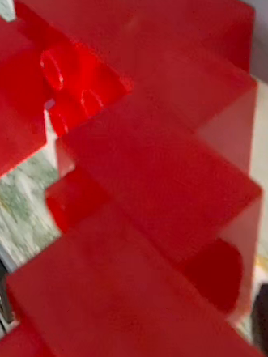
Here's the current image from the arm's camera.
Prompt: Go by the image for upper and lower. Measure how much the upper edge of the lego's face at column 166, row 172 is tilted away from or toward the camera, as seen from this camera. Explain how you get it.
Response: Normal (right, down, forward): [0.07, -0.55, -0.83]
Result: 34° away

